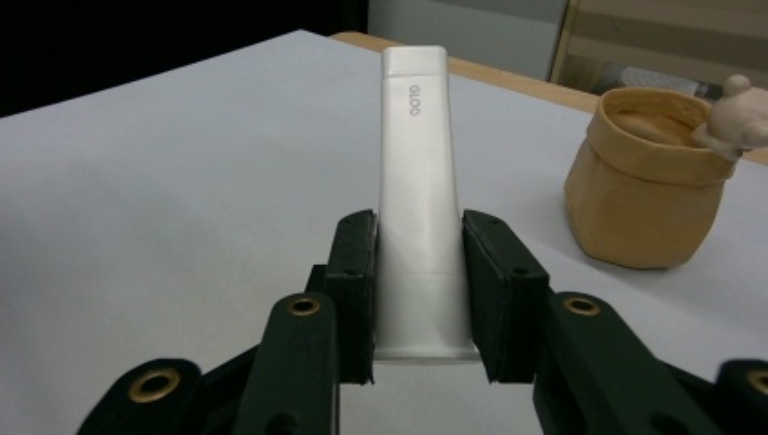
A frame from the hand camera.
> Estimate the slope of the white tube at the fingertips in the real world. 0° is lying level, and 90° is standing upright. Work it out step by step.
Ends: upper (414, 46); lower (420, 361)
Axis, lower to upper (right, down, forward): x=0.02, y=-0.92, z=0.38
Up: x=-0.02, y=-0.76, z=-0.65
Result: 27°
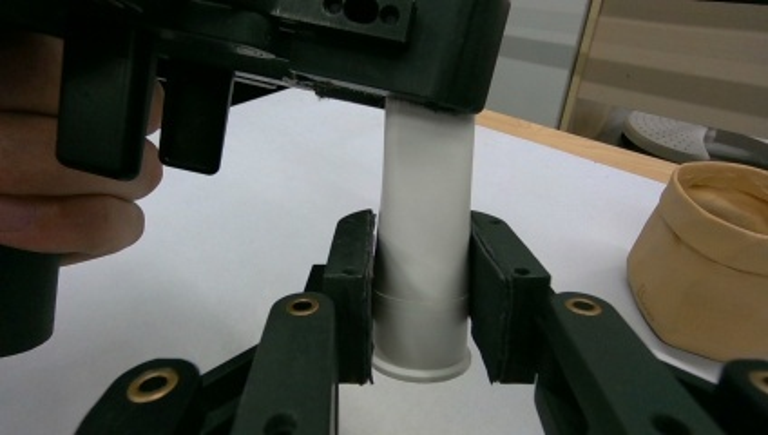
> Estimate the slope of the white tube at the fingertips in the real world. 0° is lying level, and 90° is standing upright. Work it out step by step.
Ends: lower (419, 381); upper (428, 99)
Axis, upper to lower (right, down, forward): x=-0.03, y=1.00, z=0.00
Up: x=-0.01, y=-0.81, z=-0.59
Result: 54°
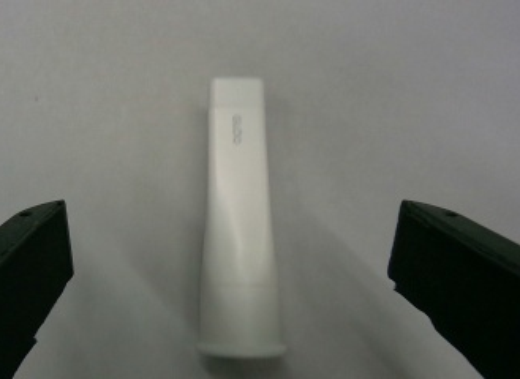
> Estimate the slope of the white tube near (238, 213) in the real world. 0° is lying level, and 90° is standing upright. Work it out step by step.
Ends: upper (238, 77); lower (238, 358)
Axis, lower to upper (right, down, forward): x=-0.02, y=-0.97, z=0.26
Up: x=0.15, y=-0.29, z=-0.94
Result: 2°
